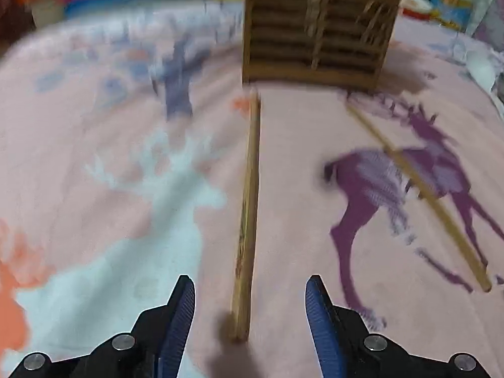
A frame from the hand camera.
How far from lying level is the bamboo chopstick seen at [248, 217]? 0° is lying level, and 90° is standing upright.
0 degrees
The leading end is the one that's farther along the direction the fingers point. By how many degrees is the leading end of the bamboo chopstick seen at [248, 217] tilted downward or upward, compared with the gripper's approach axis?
Upward by 35 degrees
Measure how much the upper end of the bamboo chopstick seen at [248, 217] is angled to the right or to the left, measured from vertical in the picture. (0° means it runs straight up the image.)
To the right by 4 degrees
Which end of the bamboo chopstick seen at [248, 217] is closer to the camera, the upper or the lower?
The lower end
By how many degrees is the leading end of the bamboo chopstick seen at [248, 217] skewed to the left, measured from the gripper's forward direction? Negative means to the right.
-4
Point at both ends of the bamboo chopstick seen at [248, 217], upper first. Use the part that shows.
[257, 93] and [238, 342]
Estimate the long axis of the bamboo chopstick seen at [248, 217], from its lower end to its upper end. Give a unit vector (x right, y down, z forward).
[0.05, -0.73, 0.68]
